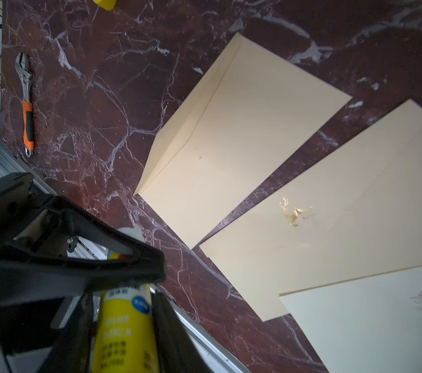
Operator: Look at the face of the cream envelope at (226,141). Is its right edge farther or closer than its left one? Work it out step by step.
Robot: Normal (right, down, forward): x=-0.25, y=0.23, z=-0.94
Result: Closer
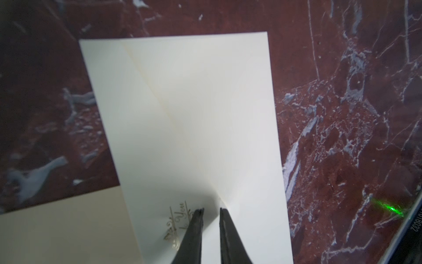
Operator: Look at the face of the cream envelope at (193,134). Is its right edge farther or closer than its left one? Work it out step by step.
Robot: Normal (right, down, forward): x=0.32, y=0.09, z=-0.94
Result: Farther
